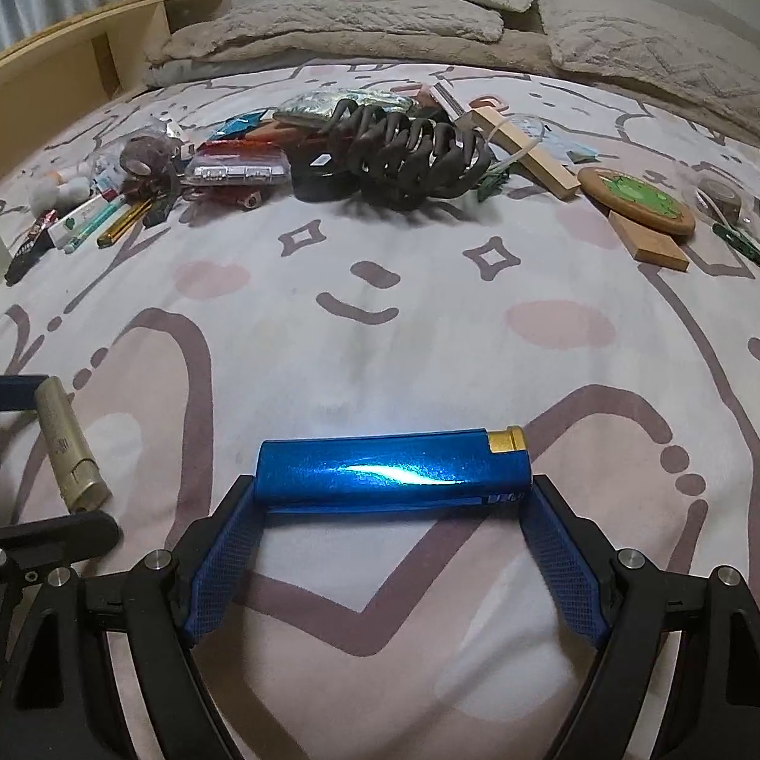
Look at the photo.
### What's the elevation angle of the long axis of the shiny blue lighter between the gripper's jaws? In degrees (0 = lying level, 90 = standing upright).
0 degrees

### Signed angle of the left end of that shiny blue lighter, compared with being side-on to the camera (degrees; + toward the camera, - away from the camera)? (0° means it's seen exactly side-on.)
-2

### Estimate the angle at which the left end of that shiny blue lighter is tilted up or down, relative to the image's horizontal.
down by 3 degrees

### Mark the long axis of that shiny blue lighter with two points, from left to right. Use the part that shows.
[252, 478] and [531, 463]

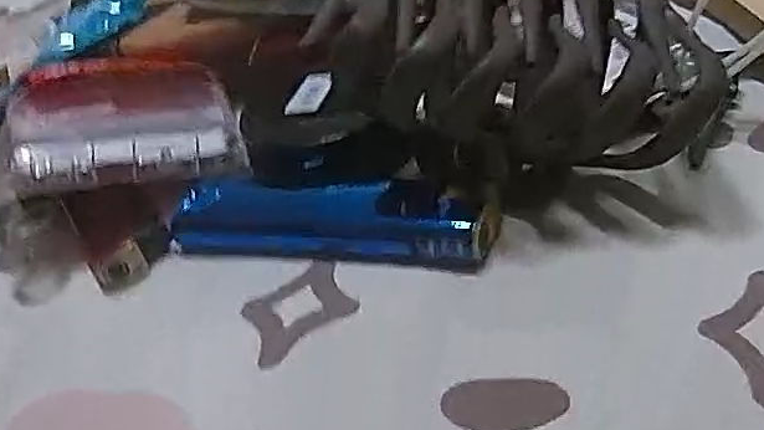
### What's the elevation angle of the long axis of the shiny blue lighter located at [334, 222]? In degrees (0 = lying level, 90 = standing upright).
1 degree

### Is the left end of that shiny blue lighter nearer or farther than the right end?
farther

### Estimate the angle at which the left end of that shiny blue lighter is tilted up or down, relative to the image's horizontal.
up by 2 degrees

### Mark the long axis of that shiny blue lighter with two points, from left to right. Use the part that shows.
[171, 218] and [498, 232]

